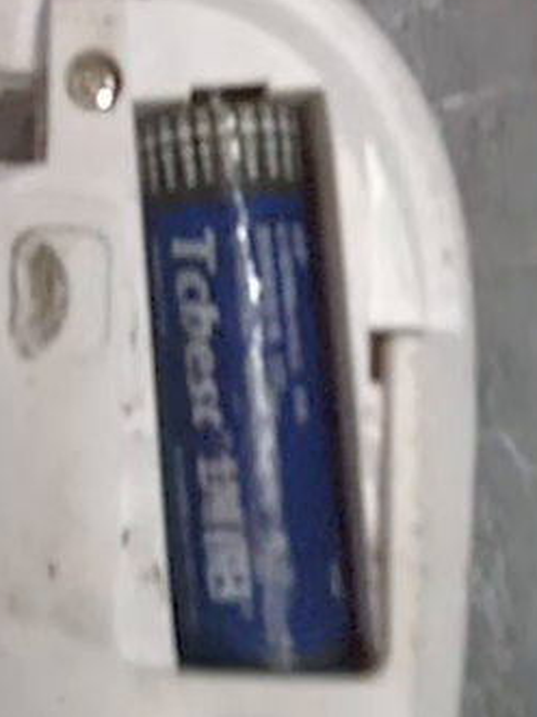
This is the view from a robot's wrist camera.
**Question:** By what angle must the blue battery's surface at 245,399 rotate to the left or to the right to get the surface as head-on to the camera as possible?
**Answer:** turn it left by 11 degrees

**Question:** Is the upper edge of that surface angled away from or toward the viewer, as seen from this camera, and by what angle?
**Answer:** away by 5 degrees

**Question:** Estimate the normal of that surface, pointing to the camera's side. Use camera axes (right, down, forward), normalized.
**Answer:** [0.21, -0.11, -0.97]

